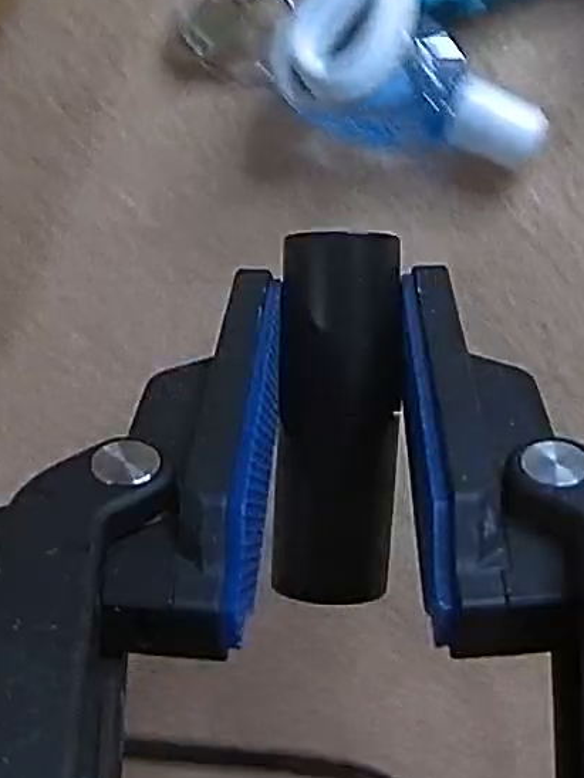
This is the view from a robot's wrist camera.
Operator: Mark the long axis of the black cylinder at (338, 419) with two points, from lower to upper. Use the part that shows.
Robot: (330, 604) and (345, 232)
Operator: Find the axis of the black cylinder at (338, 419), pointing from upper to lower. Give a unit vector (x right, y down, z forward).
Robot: [-0.04, 0.99, 0.11]
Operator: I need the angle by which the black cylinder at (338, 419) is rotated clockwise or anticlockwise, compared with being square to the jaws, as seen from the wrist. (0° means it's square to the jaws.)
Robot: Clockwise by 2°.
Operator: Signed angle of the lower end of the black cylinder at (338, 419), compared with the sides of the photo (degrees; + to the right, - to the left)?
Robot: -2
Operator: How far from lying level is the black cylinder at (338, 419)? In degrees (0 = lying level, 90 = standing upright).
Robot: 9°.
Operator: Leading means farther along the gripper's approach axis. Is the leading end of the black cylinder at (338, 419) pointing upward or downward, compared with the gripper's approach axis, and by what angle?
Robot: Up by 60°.
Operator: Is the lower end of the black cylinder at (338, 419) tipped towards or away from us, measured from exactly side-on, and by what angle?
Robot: Away by 9°.
